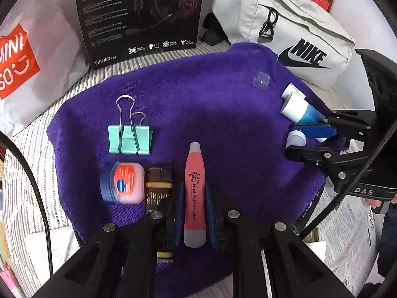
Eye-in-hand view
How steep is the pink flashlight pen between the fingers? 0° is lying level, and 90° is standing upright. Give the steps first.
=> Ends: lower column 195, row 248; upper column 194, row 142
Axis, upper to lower (right, down, forward): x=0.01, y=0.89, z=-0.46
Up: x=0.10, y=-0.49, z=-0.86
Result: 2 degrees
